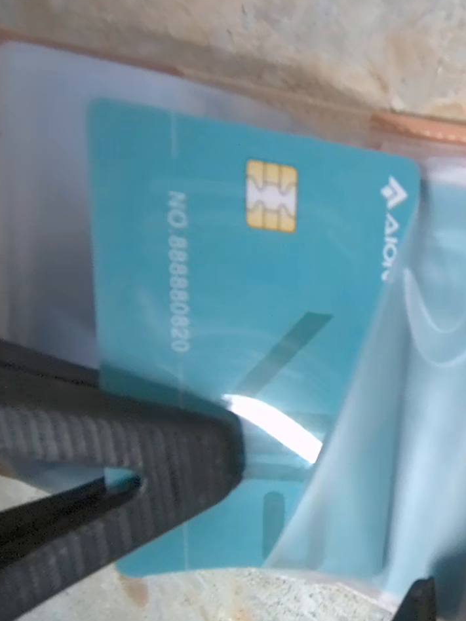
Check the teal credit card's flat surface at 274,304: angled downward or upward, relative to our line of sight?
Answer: down
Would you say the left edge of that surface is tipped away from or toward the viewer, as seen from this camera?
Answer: away
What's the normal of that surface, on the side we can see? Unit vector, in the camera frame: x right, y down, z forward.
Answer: [-0.32, 0.27, -0.91]
